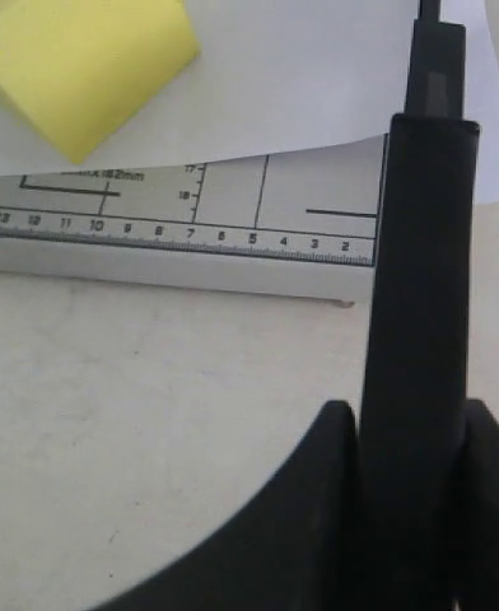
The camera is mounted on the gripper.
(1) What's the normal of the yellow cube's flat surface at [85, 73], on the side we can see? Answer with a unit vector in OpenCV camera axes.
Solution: [0.72, 0.61, -0.33]
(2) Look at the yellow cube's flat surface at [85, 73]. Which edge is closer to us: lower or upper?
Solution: The upper edge
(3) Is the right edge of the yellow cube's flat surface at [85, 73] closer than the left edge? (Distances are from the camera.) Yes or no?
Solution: No
